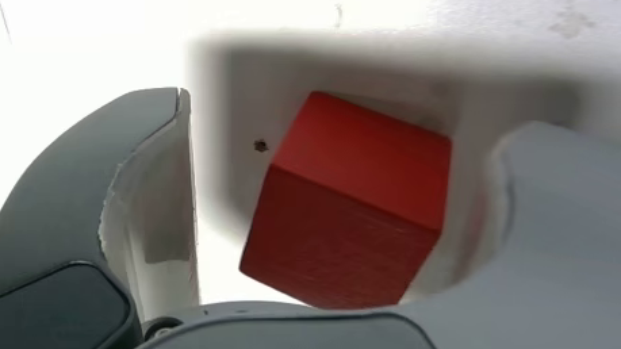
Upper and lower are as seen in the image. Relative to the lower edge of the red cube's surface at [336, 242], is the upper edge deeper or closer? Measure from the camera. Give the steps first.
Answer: Normal (right, down, forward): (-0.26, 0.53, -0.80)
Result: Closer
